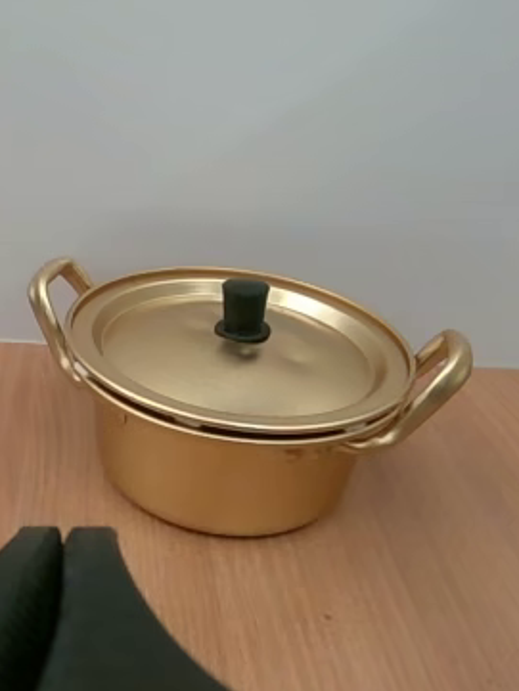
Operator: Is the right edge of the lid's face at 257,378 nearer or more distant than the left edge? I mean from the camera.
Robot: More distant.
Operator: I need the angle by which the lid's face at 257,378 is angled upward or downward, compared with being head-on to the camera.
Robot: Up by 59 degrees.
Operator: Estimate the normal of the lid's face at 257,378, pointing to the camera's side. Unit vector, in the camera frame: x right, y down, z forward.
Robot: [0.12, -0.87, -0.47]
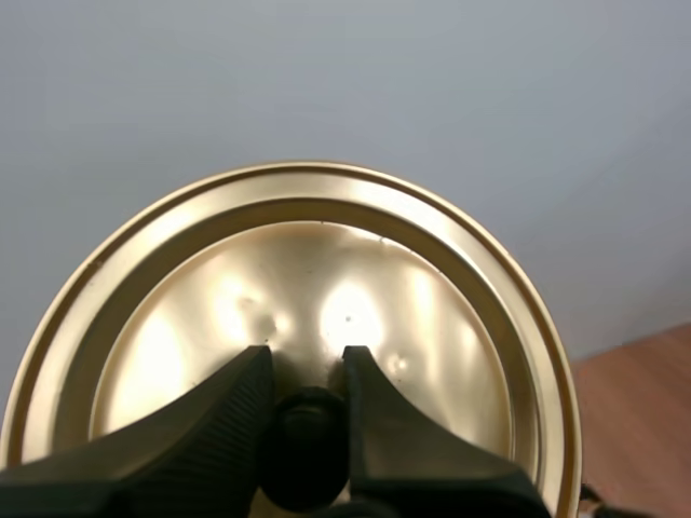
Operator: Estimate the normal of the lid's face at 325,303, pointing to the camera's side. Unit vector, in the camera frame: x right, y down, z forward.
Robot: [0.03, -0.16, -0.99]
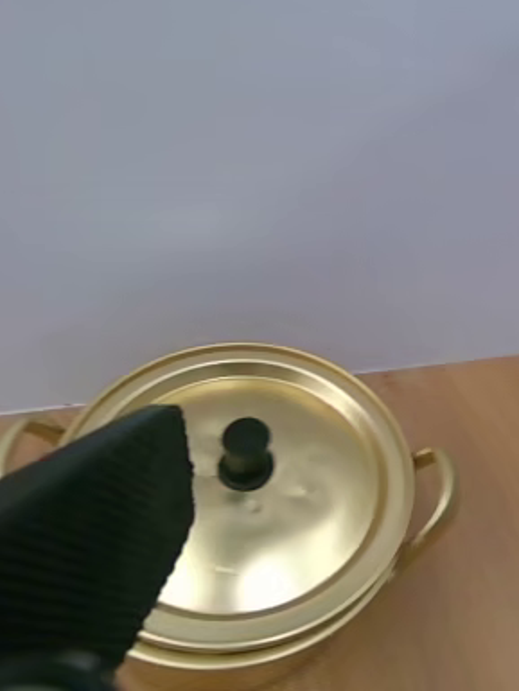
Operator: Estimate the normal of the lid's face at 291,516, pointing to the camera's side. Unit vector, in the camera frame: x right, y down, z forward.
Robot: [0.07, -0.71, -0.70]
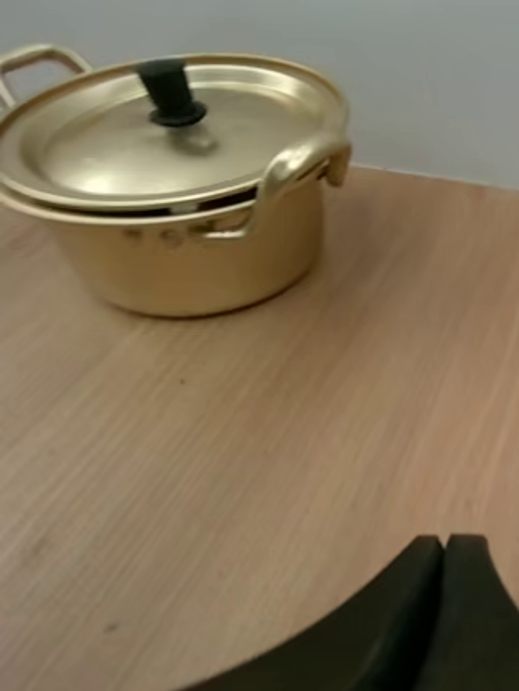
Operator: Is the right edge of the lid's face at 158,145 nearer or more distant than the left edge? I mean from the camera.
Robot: Nearer.
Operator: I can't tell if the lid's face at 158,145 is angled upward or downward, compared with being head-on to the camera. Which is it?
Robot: Up.
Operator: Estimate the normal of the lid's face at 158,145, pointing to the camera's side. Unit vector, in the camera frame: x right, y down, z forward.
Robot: [-0.24, -0.70, -0.67]
